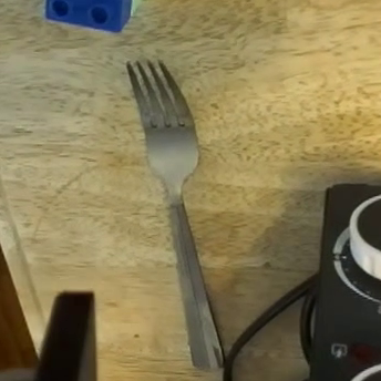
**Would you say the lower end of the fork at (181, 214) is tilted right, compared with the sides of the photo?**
yes

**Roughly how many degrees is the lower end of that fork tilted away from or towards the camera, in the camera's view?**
away by 33°

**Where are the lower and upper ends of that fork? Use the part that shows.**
(206, 370) and (155, 57)

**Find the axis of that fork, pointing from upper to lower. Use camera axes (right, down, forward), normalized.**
x=0.13, y=0.85, z=0.51

